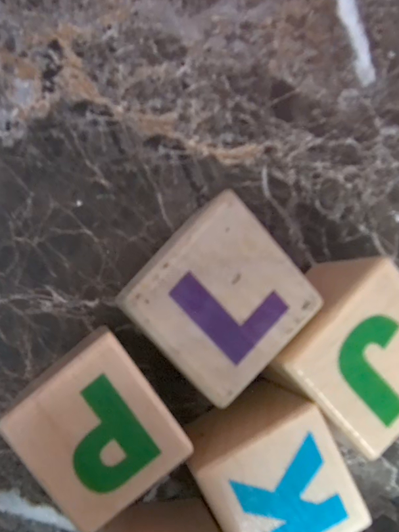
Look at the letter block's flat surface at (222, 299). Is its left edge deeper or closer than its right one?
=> Closer.
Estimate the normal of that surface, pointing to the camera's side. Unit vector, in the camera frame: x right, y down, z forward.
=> (0.24, -0.08, -0.97)
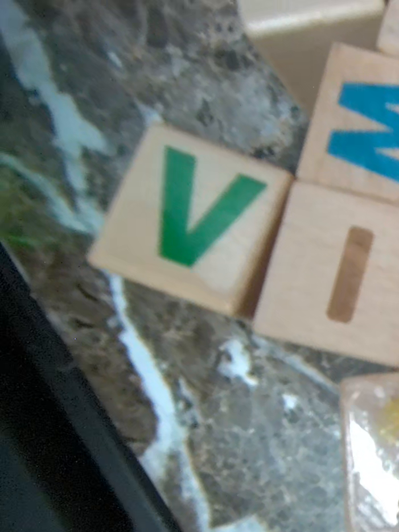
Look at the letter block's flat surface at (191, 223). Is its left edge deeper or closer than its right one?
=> Deeper.
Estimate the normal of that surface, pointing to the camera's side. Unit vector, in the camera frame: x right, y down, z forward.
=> (-0.61, -0.25, -0.75)
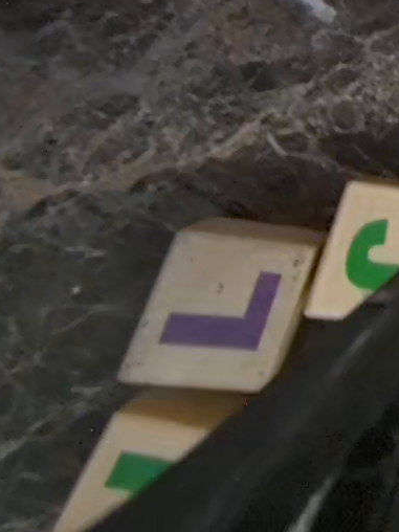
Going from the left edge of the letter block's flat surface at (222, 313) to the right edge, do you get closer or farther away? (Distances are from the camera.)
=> Closer.
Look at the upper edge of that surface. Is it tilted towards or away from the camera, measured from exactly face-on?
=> Towards.
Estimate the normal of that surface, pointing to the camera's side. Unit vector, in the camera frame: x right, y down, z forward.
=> (-0.24, 0.10, -0.97)
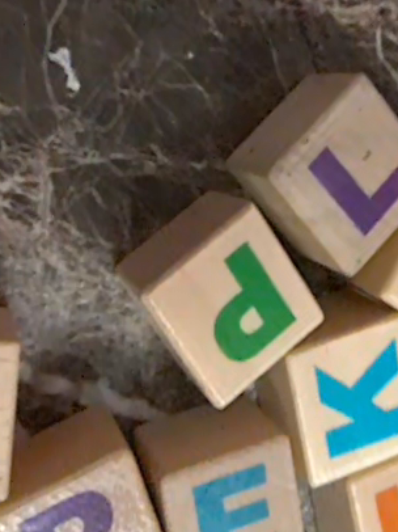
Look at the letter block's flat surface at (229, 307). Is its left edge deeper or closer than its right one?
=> Closer.
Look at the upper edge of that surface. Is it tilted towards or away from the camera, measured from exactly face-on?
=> Towards.
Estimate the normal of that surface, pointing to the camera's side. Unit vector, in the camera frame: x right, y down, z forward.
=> (0.27, 0.17, -0.95)
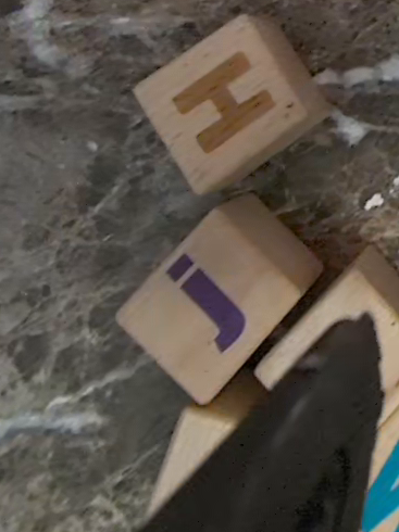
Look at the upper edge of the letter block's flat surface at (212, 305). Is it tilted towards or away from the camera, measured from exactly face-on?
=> Towards.
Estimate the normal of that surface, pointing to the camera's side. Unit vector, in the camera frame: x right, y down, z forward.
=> (-0.33, 0.15, -0.93)
